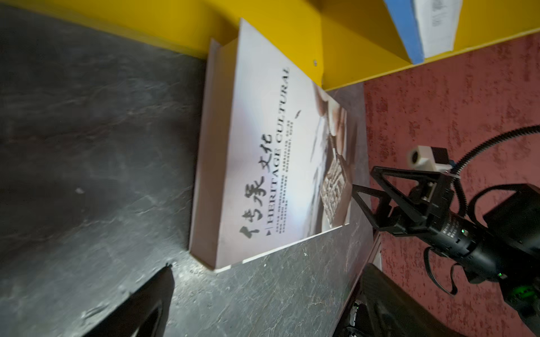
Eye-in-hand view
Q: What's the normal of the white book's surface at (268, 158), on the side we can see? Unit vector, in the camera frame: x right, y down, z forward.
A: (0.74, 0.05, -0.67)
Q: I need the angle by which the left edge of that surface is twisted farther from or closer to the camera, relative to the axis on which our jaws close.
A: 47° closer to the camera
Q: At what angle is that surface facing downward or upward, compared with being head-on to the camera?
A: 1° downward
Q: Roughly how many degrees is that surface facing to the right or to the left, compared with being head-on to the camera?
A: 47° to the right
